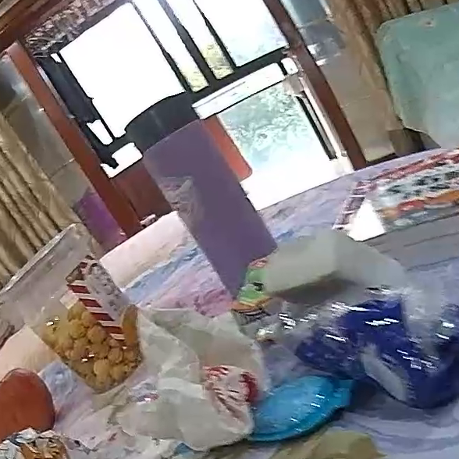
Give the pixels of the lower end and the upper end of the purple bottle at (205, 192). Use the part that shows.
(258, 282) and (152, 105)

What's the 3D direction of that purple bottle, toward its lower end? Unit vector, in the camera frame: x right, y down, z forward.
[0.49, 0.84, 0.22]

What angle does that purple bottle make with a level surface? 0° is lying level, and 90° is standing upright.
87 degrees

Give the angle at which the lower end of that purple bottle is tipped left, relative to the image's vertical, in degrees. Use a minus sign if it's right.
-31

